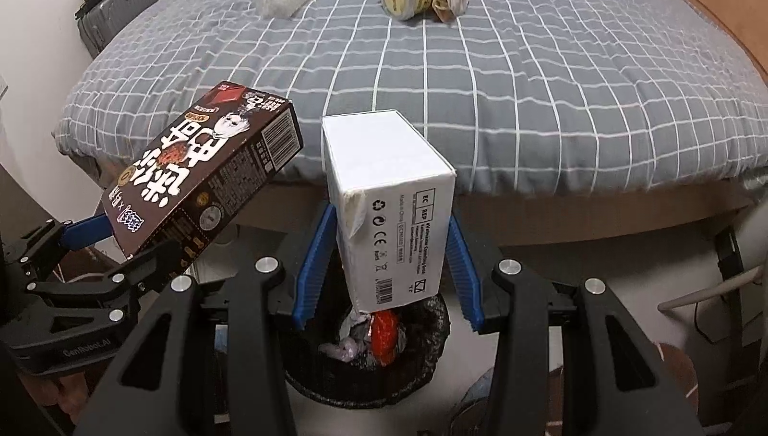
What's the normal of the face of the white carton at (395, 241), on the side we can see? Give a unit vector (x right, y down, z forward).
(0.22, 0.62, -0.75)
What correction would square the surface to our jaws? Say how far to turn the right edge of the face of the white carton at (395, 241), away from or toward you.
Turn it 14 degrees toward me.
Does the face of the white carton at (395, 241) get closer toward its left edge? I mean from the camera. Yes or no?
Yes.
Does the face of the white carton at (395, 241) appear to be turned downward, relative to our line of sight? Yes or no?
Yes.
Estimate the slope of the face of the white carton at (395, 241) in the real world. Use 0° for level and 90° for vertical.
67 degrees.
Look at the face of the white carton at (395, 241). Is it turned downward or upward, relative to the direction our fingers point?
Downward.
